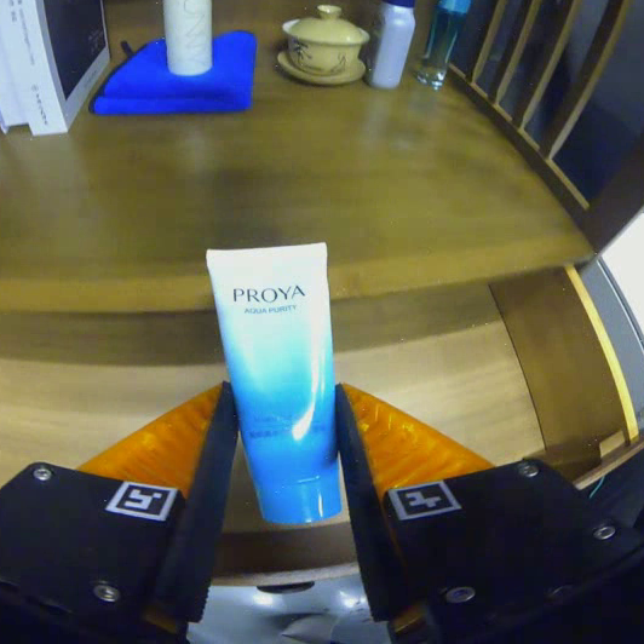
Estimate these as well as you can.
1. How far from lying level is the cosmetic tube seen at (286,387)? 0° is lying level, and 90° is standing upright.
29 degrees.
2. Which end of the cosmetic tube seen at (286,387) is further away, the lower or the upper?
The lower end.
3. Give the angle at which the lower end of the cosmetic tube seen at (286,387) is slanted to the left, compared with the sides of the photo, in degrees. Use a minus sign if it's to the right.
-7
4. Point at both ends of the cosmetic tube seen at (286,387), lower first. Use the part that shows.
(304,525) and (268,244)
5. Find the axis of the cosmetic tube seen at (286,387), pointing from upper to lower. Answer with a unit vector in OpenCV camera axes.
[0.10, 0.99, 0.14]
